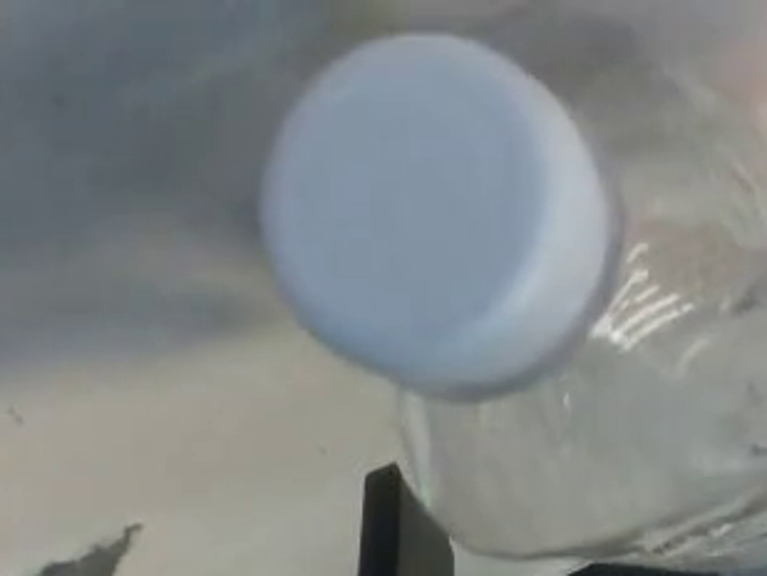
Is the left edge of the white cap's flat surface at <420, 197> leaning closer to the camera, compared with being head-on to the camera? nope
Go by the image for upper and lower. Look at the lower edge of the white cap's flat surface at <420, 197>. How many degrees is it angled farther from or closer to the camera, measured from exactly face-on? 13° closer
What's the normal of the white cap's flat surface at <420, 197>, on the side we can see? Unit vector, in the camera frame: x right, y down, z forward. x=-0.37, y=-0.16, z=-0.92
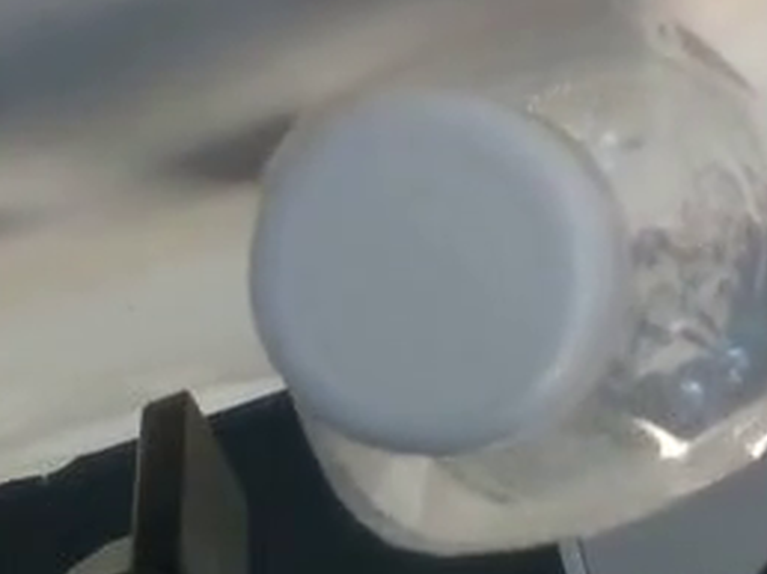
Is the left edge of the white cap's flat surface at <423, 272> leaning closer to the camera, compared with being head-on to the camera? nope
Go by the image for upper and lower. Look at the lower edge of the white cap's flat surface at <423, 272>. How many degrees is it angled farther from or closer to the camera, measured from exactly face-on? 1° farther
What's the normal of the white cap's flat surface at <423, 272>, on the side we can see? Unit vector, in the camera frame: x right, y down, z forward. x=-0.22, y=0.02, z=-0.98
